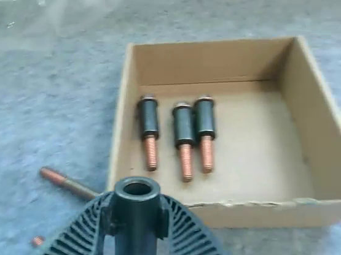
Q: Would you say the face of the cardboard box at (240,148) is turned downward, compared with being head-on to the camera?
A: No
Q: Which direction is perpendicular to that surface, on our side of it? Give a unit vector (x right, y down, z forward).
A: [-0.02, -0.62, -0.79]
